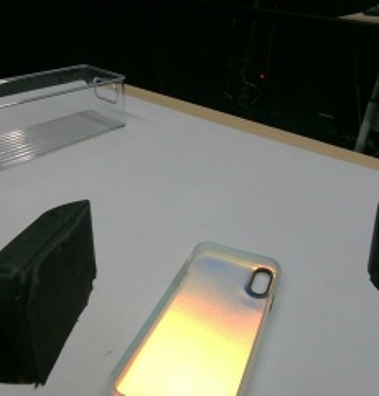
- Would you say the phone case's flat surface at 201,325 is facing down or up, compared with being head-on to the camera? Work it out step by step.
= Normal (right, down, forward): [0.03, -0.84, -0.54]
Result: up
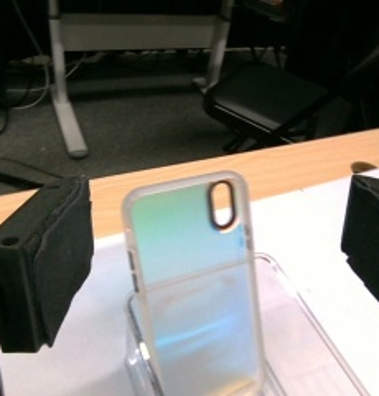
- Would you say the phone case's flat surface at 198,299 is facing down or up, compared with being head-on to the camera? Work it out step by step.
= Normal (right, down, forward): [0.39, 0.17, -0.90]
Result: down
